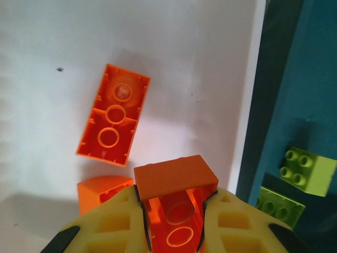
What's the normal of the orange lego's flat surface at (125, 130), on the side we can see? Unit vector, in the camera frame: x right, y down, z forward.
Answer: [0.21, -0.20, -0.96]
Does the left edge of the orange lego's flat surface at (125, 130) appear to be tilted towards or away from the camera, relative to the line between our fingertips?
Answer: towards
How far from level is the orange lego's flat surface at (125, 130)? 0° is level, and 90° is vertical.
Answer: 20 deg
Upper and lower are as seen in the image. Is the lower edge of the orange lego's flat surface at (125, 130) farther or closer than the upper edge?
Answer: closer
